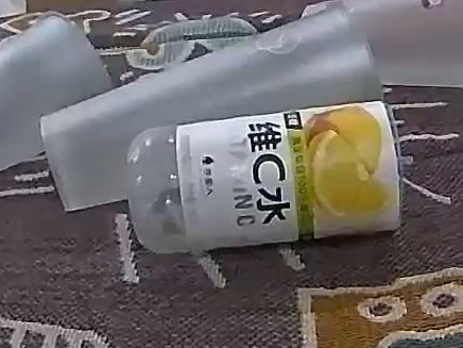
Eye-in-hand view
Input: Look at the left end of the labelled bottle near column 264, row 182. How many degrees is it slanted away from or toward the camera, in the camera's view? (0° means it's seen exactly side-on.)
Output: away by 2°
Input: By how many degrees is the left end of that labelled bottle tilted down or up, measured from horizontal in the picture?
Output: down by 7°
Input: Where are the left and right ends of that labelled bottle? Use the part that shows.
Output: column 128, row 199 and column 399, row 164
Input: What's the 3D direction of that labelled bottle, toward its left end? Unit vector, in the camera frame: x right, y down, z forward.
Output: [-0.99, 0.13, 0.07]
